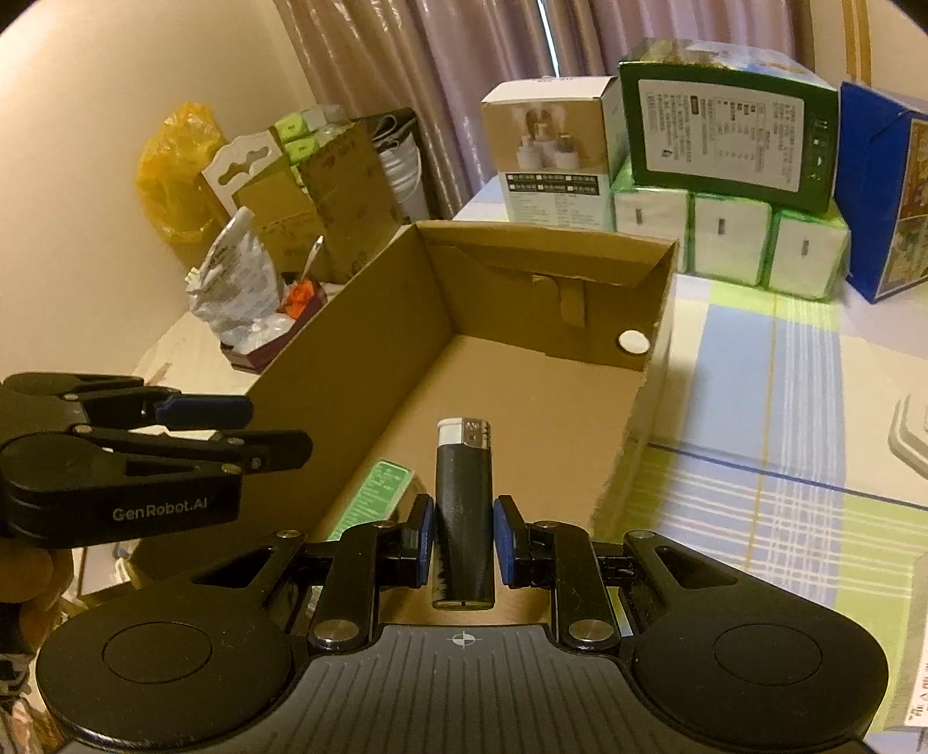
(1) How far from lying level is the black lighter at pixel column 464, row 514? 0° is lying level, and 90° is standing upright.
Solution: 1°
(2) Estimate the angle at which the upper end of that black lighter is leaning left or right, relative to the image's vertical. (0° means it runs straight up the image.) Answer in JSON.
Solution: {"direction": "left", "degrees": 1}
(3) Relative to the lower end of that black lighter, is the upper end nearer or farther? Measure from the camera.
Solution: farther
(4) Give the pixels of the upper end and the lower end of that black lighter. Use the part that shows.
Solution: column 461, row 417 and column 466, row 610
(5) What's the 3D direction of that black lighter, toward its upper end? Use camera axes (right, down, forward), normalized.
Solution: (-0.02, -0.75, 0.66)
